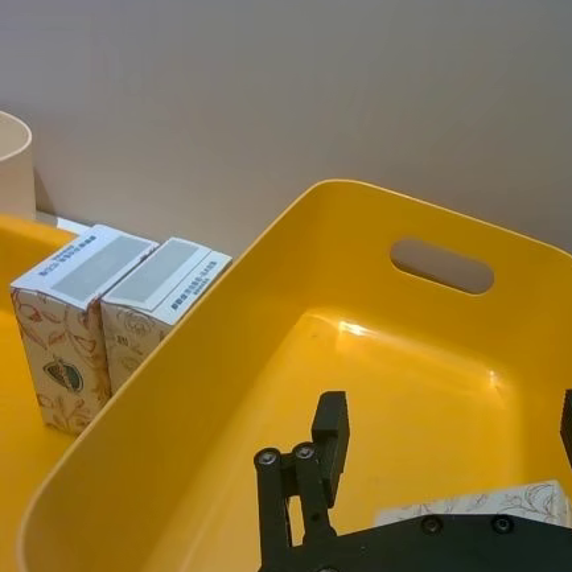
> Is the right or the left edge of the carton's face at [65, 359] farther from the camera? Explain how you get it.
Normal (right, down, forward): (-0.34, 0.54, -0.77)
Result: the left edge
